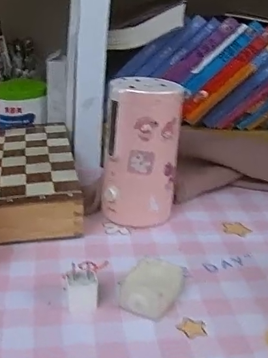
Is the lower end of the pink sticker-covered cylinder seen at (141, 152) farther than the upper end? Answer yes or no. yes
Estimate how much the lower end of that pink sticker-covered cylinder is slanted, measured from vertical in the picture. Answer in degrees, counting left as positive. 5
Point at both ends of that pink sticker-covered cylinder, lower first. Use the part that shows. (136, 227) and (148, 77)
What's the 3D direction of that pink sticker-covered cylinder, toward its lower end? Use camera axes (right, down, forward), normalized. [-0.06, 0.93, 0.37]
